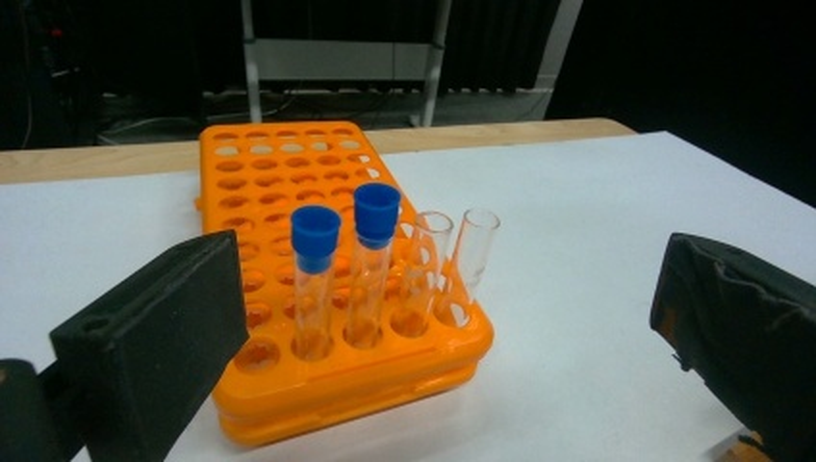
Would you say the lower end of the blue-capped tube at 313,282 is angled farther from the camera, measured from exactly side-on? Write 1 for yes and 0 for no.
1
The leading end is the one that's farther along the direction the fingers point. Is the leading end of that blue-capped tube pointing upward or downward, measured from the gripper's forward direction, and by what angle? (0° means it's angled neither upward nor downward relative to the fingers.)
64° down
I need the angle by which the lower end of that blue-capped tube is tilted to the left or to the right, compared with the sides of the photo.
0°
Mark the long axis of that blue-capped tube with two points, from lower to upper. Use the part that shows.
313,360 and 313,206
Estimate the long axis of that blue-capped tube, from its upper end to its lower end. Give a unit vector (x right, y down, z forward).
(-0.15, 0.72, 0.68)
